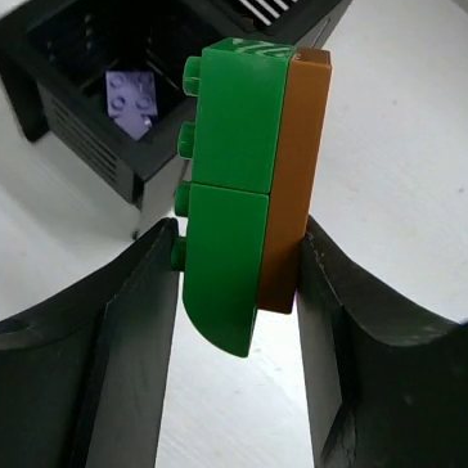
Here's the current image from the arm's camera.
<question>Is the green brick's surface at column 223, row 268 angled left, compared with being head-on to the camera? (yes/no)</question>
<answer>Yes</answer>
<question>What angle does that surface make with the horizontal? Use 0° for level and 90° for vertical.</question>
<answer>47°</answer>
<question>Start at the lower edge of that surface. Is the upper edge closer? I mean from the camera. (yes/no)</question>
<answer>Yes</answer>
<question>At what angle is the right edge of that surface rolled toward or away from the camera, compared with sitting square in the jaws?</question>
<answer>5° toward</answer>
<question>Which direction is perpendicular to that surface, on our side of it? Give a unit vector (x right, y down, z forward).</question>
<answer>(-0.13, 0.48, -0.87)</answer>
